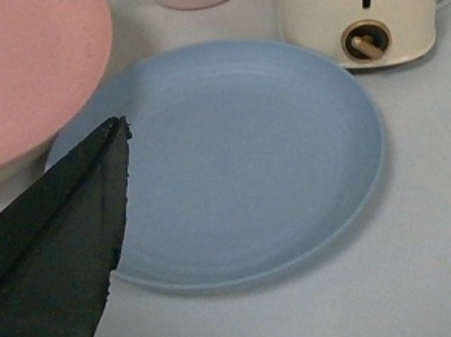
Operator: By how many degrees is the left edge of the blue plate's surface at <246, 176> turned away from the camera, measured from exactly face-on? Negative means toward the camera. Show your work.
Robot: Normal (right, down, forward): (-0.11, -0.67, -0.73)
Result: 7
